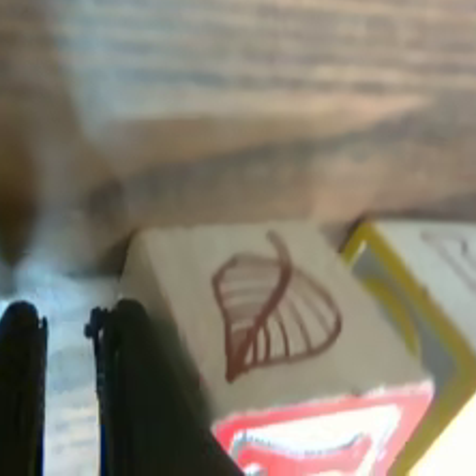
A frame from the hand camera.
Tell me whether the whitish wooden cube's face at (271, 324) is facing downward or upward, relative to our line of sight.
Up.
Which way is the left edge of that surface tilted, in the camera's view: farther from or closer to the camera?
Closer.
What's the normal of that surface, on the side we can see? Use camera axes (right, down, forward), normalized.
x=0.25, y=-0.72, z=-0.64
